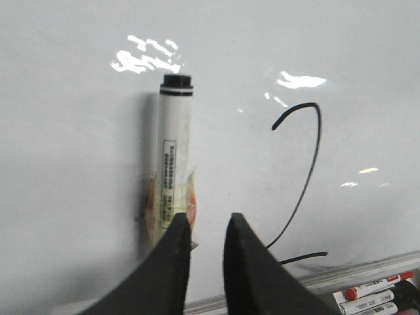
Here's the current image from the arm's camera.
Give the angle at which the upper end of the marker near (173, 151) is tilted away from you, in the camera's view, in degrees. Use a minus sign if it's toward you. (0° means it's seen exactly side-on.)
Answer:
-18
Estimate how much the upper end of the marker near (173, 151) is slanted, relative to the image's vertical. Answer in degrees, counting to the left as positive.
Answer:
-1
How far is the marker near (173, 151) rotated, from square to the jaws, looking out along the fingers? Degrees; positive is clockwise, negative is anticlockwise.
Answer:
0
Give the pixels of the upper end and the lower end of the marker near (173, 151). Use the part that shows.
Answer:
(174, 74) and (172, 228)
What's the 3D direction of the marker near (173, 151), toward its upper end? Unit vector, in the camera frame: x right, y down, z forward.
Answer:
x=0.05, y=-0.95, z=-0.31
